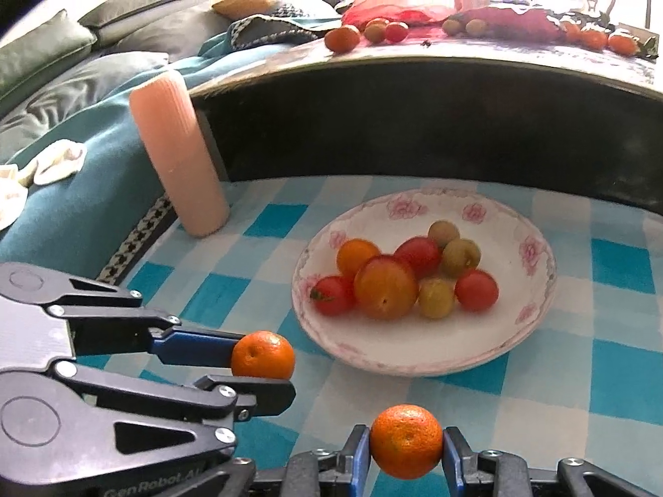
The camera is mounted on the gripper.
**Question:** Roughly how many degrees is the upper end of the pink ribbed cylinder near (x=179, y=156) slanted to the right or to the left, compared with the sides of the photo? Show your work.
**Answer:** Ends: upper (x=149, y=79); lower (x=215, y=232)
Result: 23° left.

